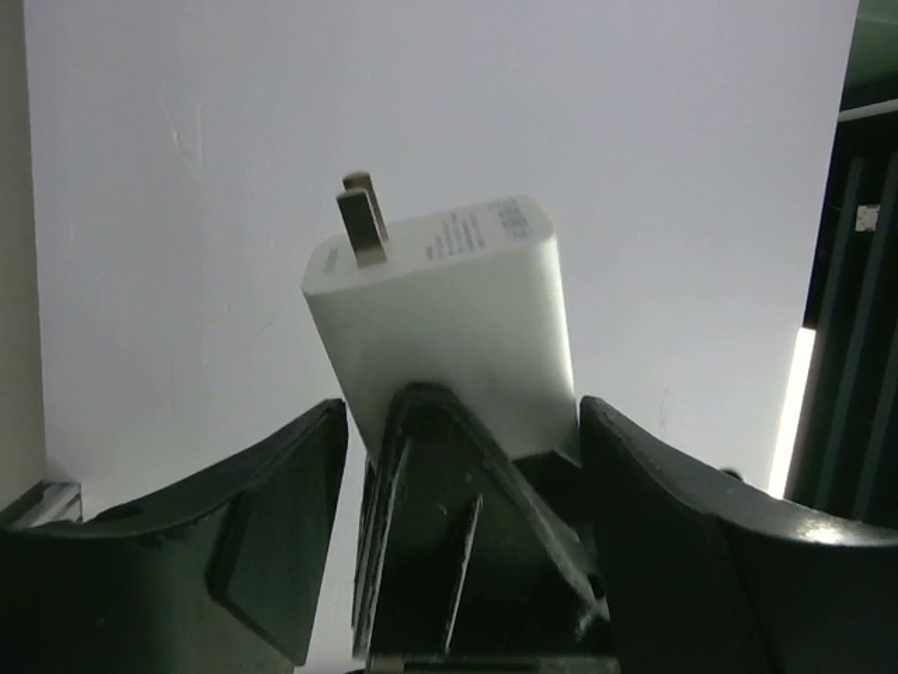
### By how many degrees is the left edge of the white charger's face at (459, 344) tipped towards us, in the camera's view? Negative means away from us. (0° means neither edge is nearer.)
8

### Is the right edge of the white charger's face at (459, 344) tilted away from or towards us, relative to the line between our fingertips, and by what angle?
7 degrees away from us

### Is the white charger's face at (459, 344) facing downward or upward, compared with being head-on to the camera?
downward

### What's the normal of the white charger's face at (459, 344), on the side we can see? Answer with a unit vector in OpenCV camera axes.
[0.10, 0.55, -0.83]

